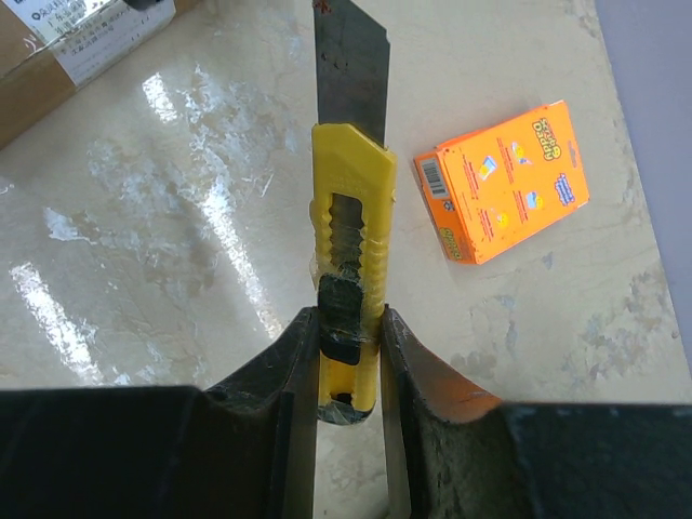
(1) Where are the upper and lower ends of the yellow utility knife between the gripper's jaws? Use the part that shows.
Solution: (353, 0) and (351, 424)
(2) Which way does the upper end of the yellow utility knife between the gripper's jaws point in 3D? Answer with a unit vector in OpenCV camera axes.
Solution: [0.00, -0.84, -0.55]
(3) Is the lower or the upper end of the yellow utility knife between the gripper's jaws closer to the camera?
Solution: upper
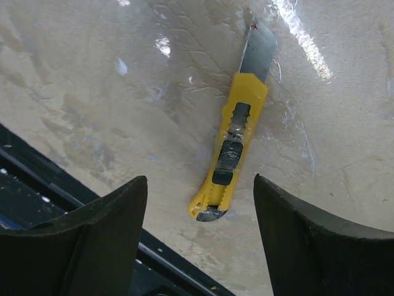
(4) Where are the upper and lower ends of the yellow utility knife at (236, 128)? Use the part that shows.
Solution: (268, 23) and (207, 223)
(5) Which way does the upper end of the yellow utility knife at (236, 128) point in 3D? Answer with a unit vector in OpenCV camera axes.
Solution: [0.20, -0.85, -0.48]
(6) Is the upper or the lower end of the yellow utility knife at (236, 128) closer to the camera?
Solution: upper
